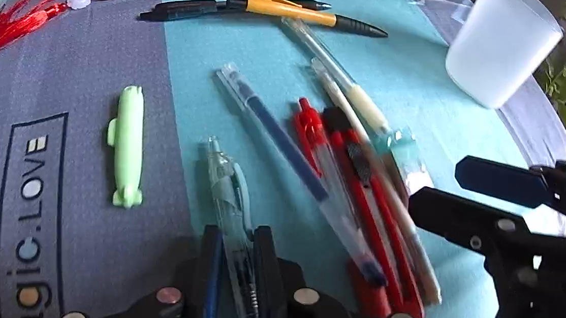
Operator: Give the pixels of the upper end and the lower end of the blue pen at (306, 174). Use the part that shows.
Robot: (223, 65) and (382, 285)
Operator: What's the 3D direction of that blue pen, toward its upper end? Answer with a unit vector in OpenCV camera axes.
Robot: [-0.53, -0.75, 0.40]
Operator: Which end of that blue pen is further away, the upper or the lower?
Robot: Upper.
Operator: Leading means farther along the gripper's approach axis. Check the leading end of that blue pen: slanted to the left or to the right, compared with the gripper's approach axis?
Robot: Left.
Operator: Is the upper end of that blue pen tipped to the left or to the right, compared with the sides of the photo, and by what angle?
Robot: Left by 36°.
